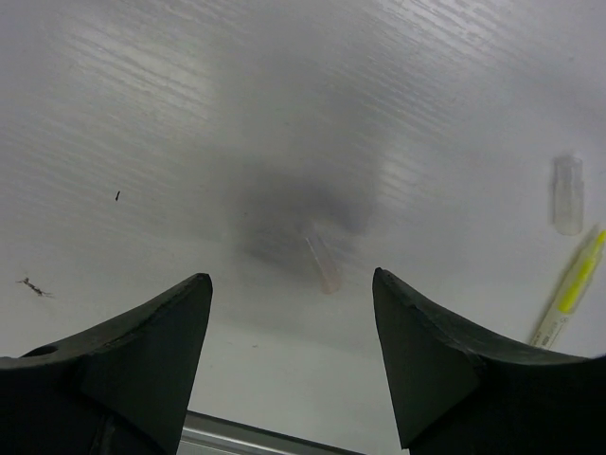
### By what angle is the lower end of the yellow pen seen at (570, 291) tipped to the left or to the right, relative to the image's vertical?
To the left by 27 degrees.

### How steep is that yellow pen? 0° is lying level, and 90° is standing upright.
0 degrees.

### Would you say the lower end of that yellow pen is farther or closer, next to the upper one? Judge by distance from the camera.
Farther.

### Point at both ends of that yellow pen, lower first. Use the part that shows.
(540, 349) and (602, 229)

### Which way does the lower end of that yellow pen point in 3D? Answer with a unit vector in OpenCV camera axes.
[0.02, 0.84, 0.55]

